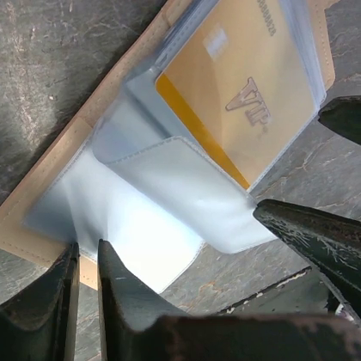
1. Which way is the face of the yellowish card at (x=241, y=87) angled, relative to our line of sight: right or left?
Right.
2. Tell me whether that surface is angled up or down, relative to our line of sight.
Down.
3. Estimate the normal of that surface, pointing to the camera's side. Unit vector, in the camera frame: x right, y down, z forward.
(0.62, 0.41, -0.67)
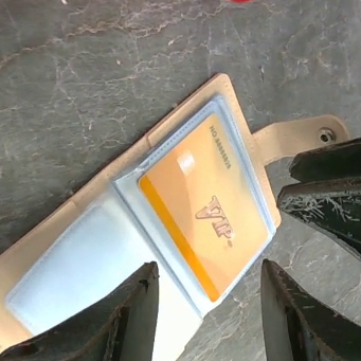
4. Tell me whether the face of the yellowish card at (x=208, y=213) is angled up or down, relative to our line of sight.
Down.
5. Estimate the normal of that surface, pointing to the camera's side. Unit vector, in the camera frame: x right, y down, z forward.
(0.67, 0.10, -0.74)
